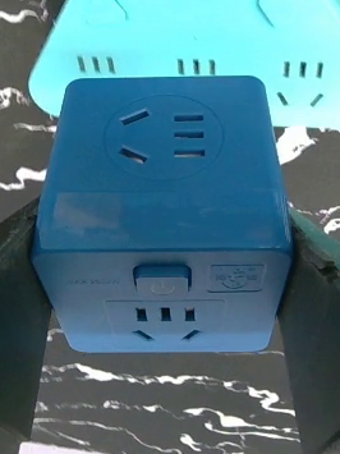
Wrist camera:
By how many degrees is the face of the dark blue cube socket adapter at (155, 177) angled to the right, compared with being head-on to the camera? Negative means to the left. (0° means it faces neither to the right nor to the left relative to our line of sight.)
-4
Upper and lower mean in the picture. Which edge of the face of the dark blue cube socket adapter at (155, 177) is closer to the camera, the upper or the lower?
Lower
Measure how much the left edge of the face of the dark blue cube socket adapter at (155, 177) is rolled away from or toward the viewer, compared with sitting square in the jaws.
2° away
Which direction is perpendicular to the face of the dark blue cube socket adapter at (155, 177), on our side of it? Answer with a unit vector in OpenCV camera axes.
(-0.03, -0.49, -0.87)
